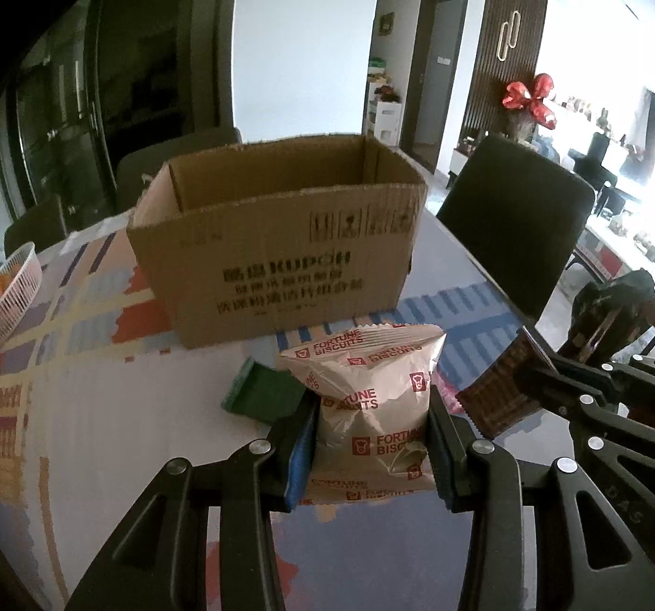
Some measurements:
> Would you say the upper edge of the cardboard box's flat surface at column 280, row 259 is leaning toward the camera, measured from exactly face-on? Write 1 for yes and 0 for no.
1
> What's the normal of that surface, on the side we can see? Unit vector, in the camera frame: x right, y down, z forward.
(0.22, 0.74, -0.63)
